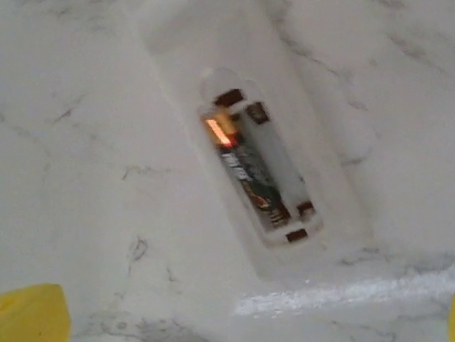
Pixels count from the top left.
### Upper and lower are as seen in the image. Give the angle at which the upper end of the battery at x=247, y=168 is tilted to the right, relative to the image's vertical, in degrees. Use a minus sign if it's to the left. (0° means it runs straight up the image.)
-33

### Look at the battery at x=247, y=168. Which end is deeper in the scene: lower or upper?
The lower end

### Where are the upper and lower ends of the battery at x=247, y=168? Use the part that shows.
x=211, y=111 and x=284, y=225

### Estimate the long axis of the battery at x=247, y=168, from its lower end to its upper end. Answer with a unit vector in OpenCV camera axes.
[-0.54, -0.82, -0.19]

